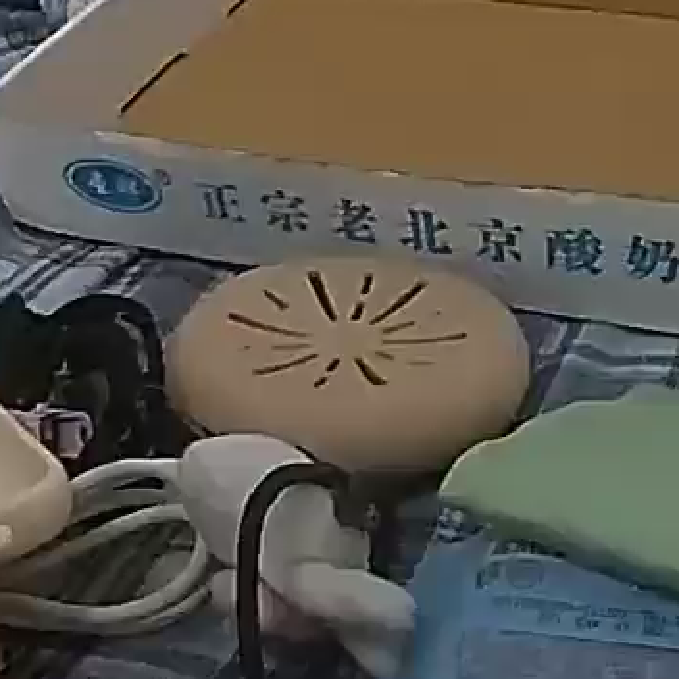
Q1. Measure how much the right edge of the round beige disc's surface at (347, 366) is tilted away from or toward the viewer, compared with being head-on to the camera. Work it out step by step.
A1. Normal (right, down, forward): (-0.07, -0.84, -0.53)
Result: toward by 7 degrees

